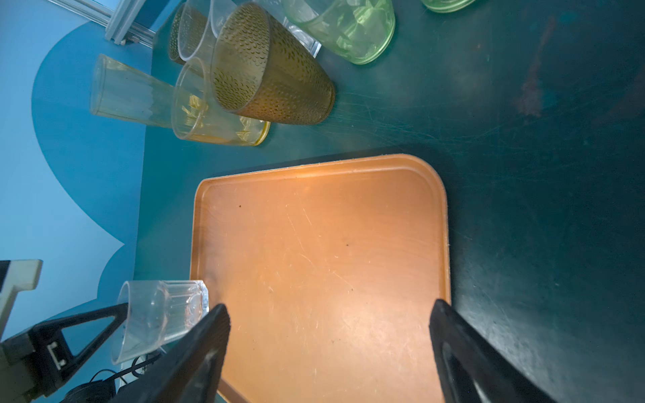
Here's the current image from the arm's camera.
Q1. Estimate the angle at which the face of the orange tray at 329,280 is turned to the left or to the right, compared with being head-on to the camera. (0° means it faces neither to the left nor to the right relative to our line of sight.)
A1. 37° to the left

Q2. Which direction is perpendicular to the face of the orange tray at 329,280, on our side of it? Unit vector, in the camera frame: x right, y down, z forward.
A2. x=-0.61, y=-0.04, z=-0.79

